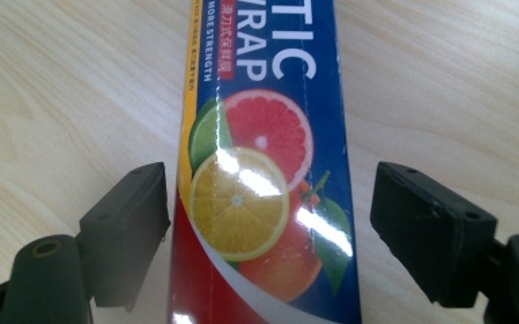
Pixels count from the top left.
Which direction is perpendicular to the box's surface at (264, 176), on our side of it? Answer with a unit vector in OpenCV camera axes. (0.00, -0.25, -0.97)
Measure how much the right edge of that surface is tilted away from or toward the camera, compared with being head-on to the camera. 1 deg away.
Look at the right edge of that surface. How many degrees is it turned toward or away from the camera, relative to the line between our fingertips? 3 deg toward.
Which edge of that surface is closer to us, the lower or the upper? Lower.
